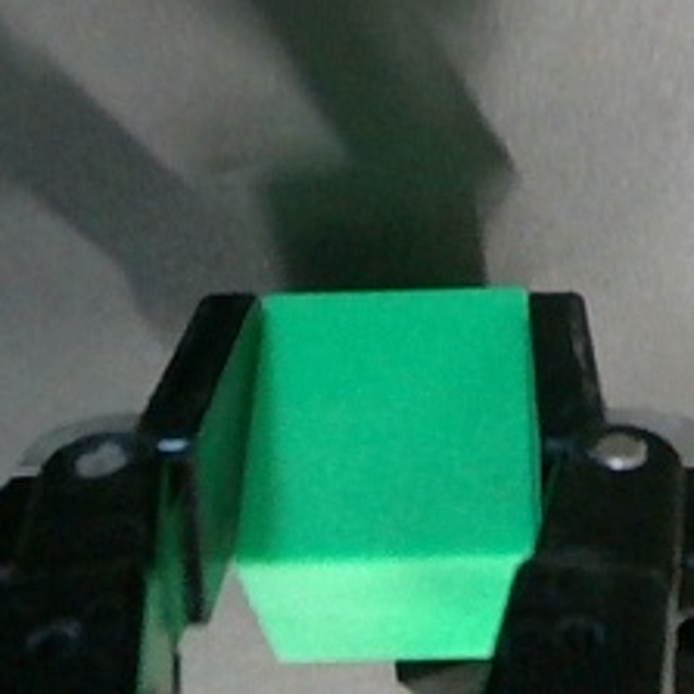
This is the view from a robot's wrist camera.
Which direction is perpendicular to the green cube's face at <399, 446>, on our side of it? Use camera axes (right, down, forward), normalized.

(-0.15, -0.57, -0.81)

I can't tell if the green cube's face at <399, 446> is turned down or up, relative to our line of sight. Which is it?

Up

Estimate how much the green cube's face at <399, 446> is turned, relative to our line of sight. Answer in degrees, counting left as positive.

8

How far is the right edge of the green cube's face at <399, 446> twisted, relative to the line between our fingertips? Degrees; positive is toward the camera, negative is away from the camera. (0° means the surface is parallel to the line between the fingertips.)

3

